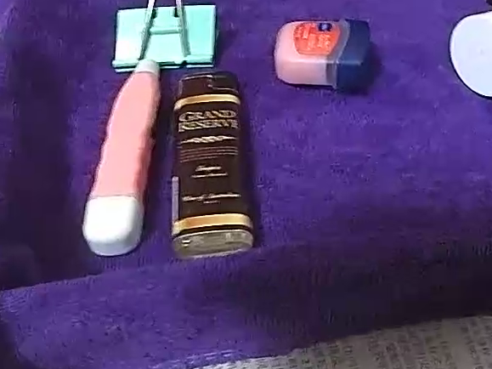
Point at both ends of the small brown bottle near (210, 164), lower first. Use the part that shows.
(212, 257) and (210, 71)
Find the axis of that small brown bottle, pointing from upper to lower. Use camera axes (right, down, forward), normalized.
[0.06, 0.75, -0.66]
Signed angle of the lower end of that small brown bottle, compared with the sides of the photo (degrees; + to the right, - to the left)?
1
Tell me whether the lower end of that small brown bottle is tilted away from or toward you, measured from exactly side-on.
Toward me.
